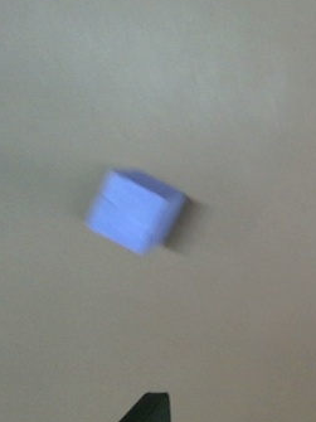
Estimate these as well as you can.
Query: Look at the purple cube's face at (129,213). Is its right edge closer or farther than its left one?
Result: Closer.
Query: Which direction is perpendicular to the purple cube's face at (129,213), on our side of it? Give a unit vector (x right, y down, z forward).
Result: (-0.32, 0.12, -0.94)
